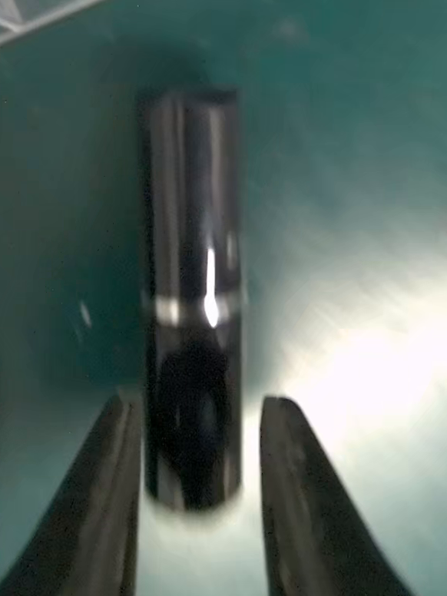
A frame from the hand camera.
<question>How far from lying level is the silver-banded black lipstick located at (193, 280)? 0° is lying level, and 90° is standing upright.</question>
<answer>1°</answer>
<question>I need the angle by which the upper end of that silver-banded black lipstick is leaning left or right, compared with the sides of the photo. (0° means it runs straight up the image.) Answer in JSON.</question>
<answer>{"direction": "left", "degrees": 1}</answer>
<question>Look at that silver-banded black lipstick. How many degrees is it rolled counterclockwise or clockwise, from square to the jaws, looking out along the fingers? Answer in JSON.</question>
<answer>{"direction": "none", "degrees": 0}</answer>
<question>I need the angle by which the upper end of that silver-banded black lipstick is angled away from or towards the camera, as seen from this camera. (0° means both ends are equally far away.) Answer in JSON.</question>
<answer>{"direction": "towards", "degrees": 21}</answer>
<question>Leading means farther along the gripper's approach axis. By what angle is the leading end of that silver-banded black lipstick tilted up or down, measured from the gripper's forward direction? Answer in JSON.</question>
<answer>{"direction": "up", "degrees": 67}</answer>
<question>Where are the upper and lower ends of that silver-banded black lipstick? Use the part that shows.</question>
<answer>(191, 89) and (196, 510)</answer>
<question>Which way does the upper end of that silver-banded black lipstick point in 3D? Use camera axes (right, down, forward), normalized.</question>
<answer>(0.00, -0.94, -0.35)</answer>
